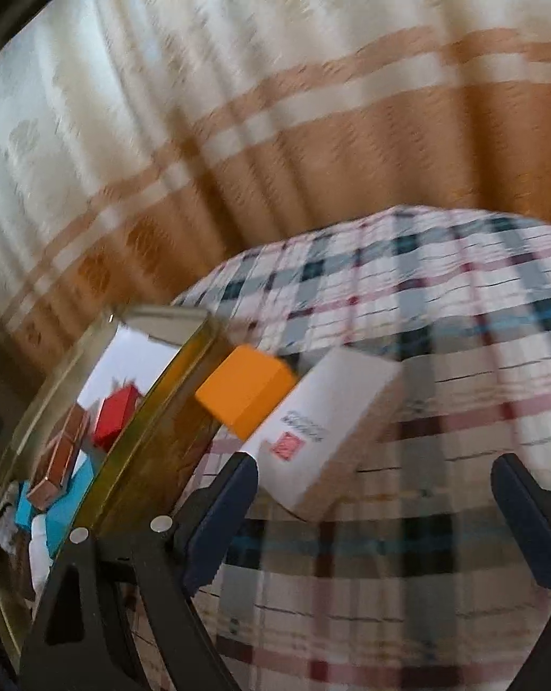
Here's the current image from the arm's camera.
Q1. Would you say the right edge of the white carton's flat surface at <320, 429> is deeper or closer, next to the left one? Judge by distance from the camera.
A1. closer

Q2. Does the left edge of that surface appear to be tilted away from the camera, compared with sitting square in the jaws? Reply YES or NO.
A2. YES

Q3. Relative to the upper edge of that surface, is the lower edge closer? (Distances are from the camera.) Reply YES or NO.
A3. YES

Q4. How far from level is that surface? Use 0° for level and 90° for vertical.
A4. 2 deg

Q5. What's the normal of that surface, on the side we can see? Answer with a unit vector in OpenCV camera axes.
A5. (-0.45, -0.69, -0.57)

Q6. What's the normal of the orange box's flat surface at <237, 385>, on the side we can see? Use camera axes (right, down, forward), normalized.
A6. (-0.45, -0.65, -0.61)

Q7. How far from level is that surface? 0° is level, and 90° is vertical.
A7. 4 deg

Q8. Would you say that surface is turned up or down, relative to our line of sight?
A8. up

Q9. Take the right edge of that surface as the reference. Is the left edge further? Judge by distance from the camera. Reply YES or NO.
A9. YES

